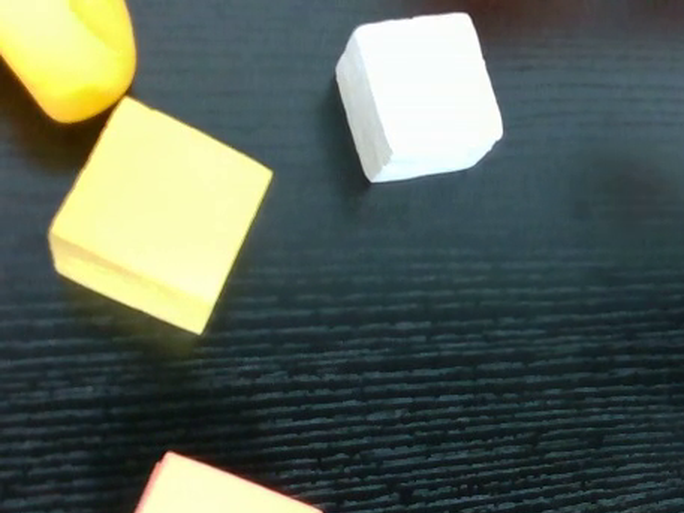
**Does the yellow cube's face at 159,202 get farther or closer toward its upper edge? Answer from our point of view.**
Farther.

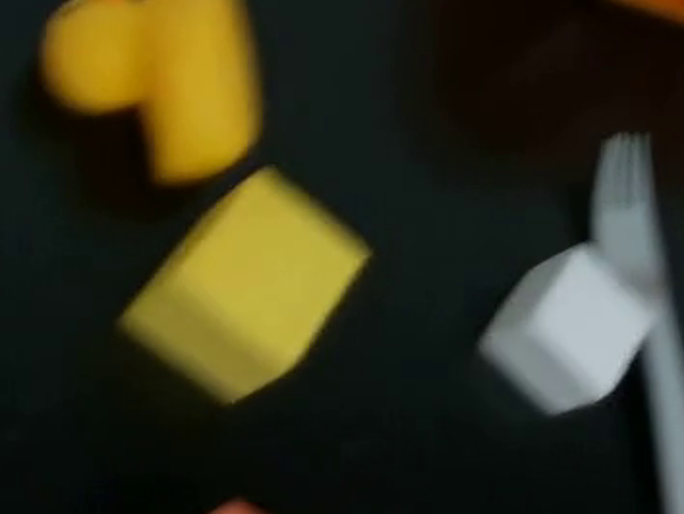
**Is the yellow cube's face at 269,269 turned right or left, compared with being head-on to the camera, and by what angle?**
23 degrees right.

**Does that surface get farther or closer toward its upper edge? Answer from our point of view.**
Farther.

